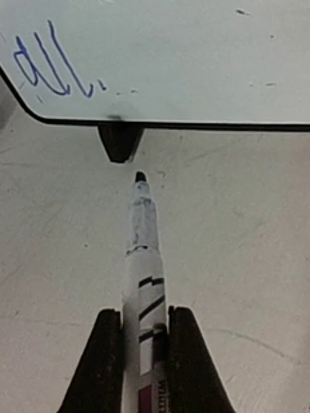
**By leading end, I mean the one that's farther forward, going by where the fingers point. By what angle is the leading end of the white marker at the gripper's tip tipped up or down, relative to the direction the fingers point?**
2 deg up

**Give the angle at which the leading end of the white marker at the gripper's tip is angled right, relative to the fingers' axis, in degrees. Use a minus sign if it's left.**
-1

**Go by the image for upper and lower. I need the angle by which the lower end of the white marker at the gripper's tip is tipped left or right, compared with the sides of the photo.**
1 deg right

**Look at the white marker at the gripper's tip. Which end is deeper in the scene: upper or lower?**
upper

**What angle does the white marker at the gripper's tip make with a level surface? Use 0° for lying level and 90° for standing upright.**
22 deg

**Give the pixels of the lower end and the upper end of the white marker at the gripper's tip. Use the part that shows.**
[147, 412] and [142, 173]

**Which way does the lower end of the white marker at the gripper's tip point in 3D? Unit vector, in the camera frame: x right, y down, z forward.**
(0.04, 0.67, -0.74)

